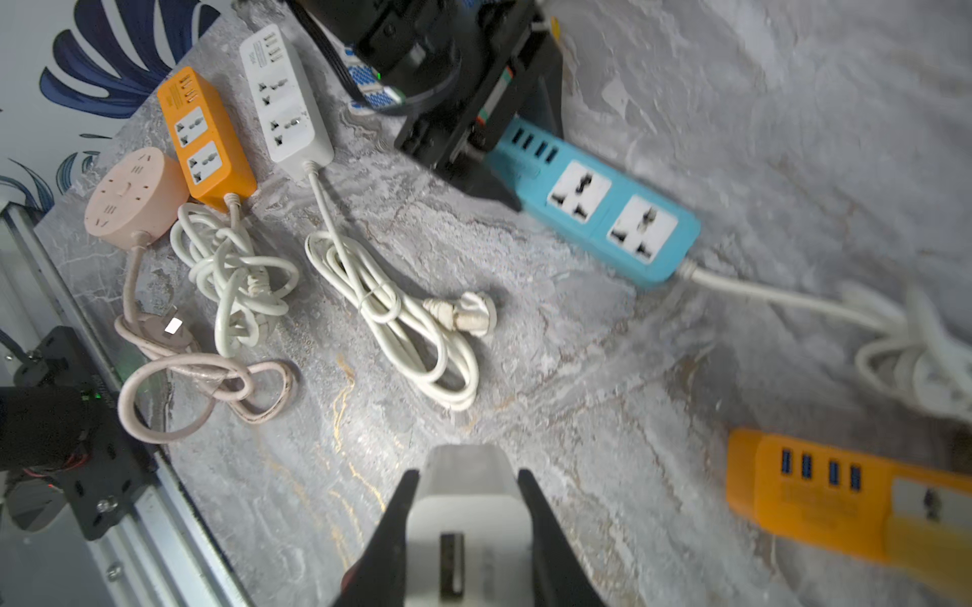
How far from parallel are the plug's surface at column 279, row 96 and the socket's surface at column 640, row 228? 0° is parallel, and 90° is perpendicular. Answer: 7 degrees.
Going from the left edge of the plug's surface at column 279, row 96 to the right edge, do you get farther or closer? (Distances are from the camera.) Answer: Closer.
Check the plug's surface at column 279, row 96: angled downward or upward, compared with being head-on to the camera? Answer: Upward.
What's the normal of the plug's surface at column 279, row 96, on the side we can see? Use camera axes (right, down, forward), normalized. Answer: [-0.11, -0.23, -0.97]
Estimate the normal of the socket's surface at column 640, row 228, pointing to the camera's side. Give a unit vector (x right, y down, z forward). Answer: [-0.19, -0.14, -0.97]
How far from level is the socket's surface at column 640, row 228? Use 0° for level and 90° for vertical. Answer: 5 degrees.
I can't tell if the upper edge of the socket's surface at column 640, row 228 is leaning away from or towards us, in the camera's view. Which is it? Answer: Away from us.
